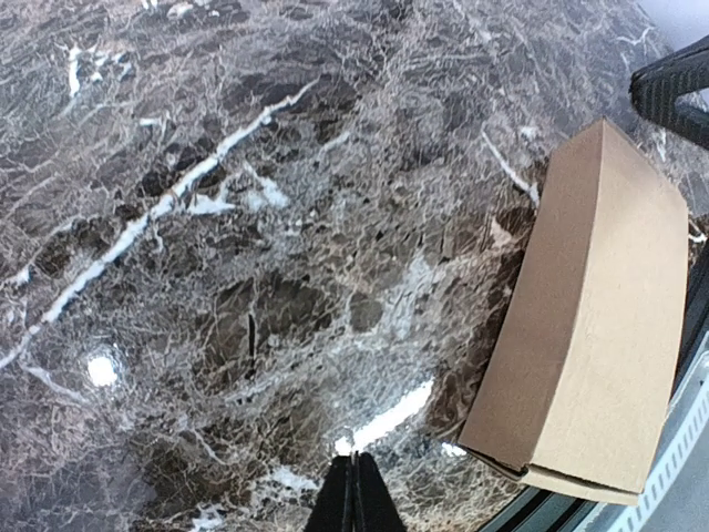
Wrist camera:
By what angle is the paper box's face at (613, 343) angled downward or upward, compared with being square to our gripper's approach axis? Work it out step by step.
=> Normal (right, down, forward): (0.24, -0.20, -0.95)
Fingers: (-0.02, -0.40, 0.92)
Result: Up by 35°.
